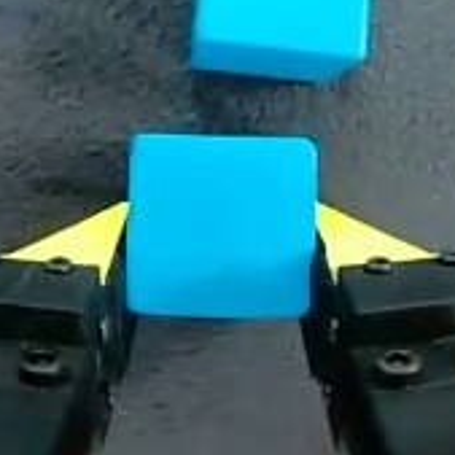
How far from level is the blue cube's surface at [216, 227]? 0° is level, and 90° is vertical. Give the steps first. Normal (right, down, forward): (0.04, 0.02, -1.00)
Up: (0.11, 0.11, -0.99)
Result: 6°.
